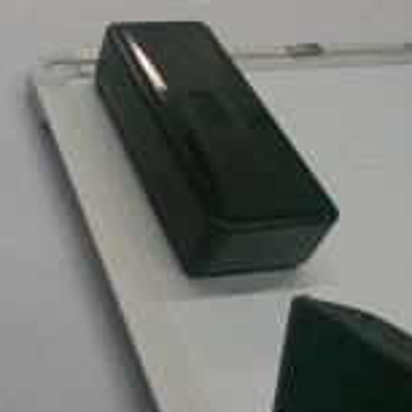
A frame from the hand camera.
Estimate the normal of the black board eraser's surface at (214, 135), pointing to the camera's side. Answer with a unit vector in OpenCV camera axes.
x=0.31, y=-0.68, z=-0.66
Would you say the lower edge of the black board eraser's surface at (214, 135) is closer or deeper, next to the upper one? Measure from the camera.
Closer
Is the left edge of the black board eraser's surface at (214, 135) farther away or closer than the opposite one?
Closer
